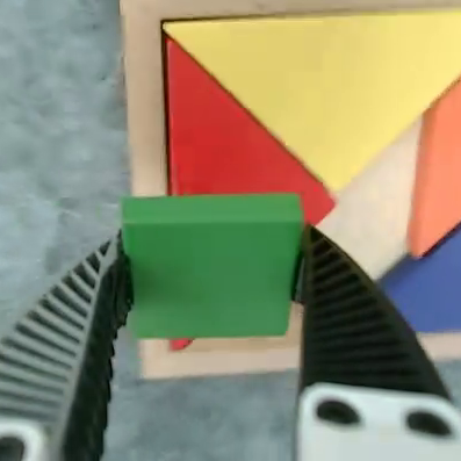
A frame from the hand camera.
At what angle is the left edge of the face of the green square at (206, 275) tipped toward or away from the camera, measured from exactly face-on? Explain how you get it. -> Normal (right, down, forward): x=0.05, y=0.63, z=-0.78
Result: Toward by 1°.
